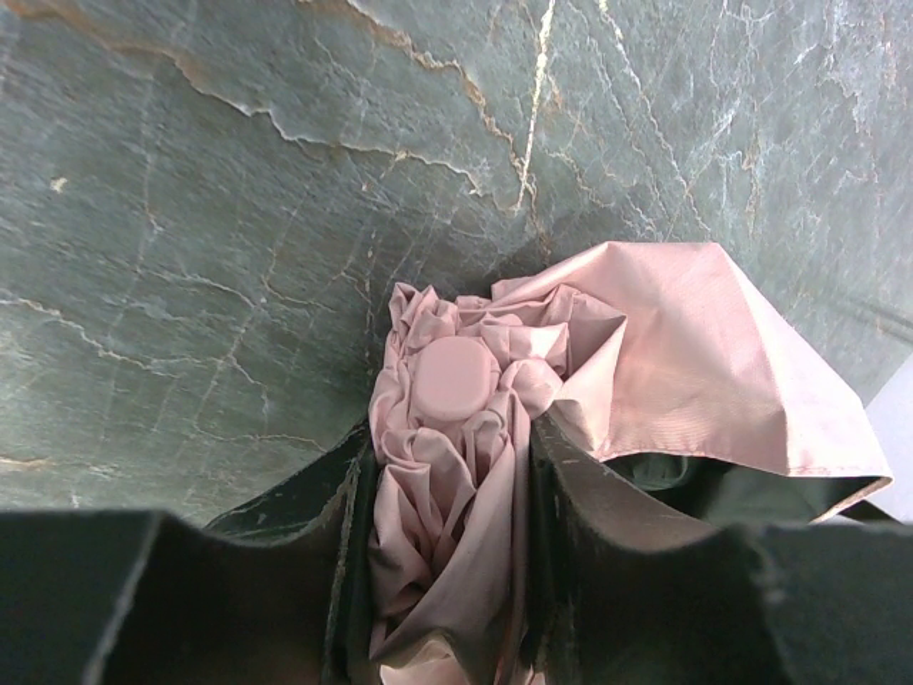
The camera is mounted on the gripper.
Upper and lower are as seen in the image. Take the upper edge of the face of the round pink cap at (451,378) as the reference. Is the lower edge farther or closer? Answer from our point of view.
Closer
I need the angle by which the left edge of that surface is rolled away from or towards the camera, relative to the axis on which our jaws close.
1 degree towards the camera
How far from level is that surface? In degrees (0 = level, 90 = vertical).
73 degrees
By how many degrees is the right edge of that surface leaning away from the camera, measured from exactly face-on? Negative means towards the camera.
-1
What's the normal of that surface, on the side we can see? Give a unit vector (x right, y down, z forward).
x=0.00, y=-0.52, z=-0.86
